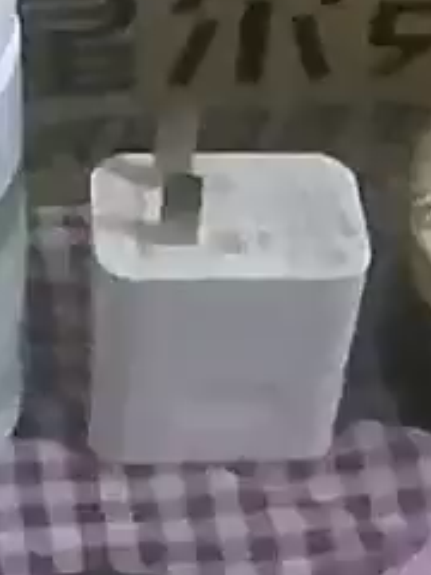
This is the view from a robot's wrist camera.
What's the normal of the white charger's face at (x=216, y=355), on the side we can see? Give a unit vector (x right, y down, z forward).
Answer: [0.09, 0.72, -0.69]
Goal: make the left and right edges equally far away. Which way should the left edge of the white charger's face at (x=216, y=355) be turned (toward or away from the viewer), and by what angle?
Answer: Turn it 8 degrees away from the viewer.
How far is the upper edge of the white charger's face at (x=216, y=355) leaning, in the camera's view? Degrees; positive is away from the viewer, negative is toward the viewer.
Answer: -48
